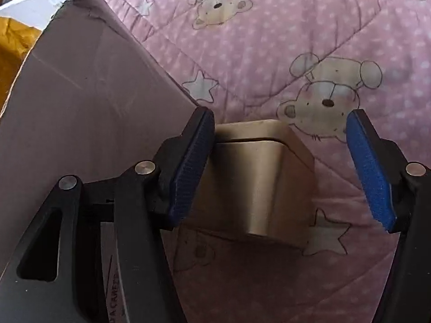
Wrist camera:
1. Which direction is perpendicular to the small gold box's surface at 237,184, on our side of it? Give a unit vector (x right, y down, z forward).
[-0.52, -0.21, -0.83]
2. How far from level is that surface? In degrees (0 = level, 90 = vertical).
8°.
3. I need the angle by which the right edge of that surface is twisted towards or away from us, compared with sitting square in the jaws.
Towards by 20°.
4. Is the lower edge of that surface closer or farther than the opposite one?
Closer.
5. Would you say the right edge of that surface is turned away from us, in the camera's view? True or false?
False.
